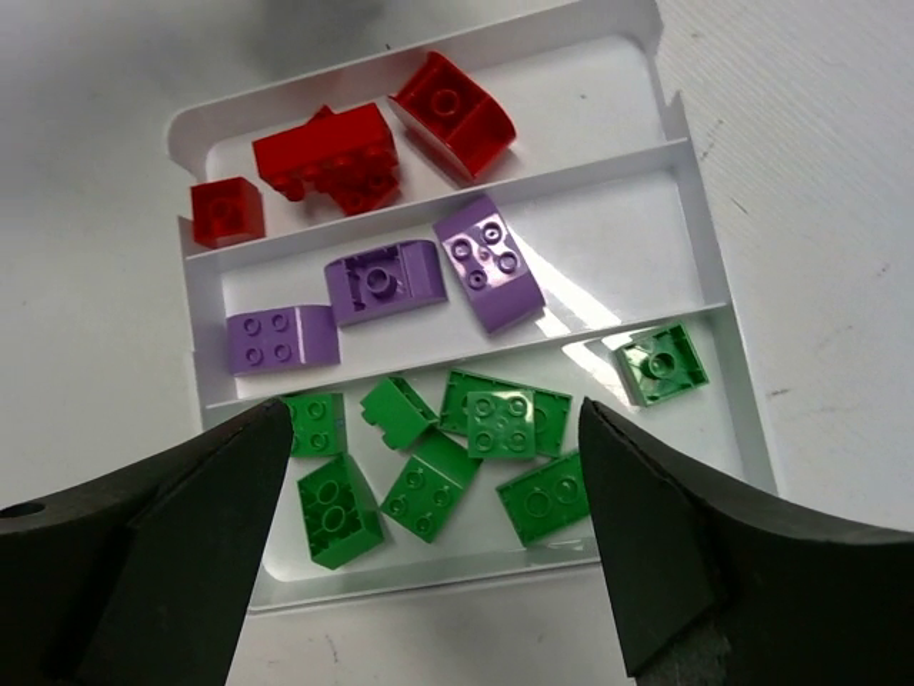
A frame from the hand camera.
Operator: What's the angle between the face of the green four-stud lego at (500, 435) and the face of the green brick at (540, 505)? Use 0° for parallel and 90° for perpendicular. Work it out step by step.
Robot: Normal (right, down, forward): (-0.15, -0.19, -0.97)
Other normal: (-0.18, -0.08, -0.98)
Result: 6 deg
